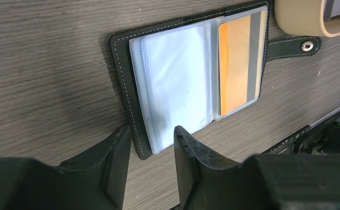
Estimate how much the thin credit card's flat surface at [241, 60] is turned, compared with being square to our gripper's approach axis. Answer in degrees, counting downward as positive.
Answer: -26
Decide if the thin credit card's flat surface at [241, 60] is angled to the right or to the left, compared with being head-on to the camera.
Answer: Right.
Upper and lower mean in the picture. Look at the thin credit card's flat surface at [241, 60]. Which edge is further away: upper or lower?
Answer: Lower.
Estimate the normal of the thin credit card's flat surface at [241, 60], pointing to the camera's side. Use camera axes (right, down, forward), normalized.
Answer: x=0.53, y=0.36, z=-0.77
